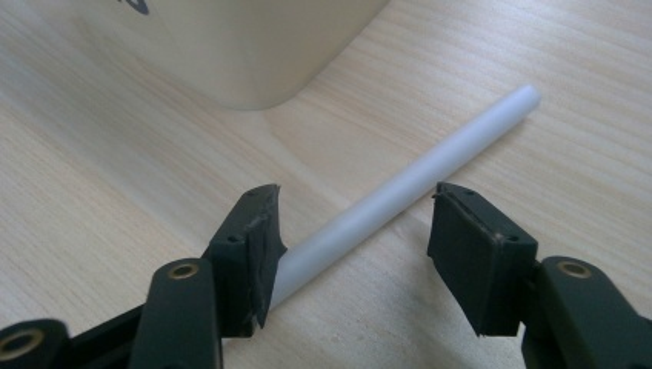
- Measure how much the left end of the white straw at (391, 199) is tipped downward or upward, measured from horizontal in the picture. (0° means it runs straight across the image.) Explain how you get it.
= Ends: left (262, 293); right (538, 92)
Result: Downward by 36°.
